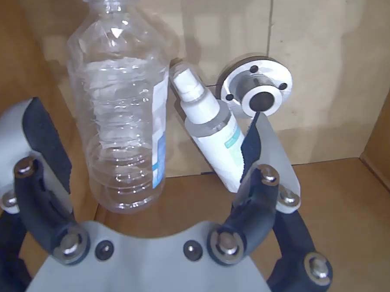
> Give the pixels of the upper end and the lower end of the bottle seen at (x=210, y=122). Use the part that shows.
(x=178, y=63) and (x=245, y=188)
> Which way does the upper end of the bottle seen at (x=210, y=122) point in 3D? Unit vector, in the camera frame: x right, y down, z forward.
[-0.43, -0.75, -0.50]
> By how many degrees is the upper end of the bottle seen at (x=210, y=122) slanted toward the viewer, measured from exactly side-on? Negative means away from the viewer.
29
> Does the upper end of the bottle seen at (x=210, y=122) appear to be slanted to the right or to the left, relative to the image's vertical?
Left.
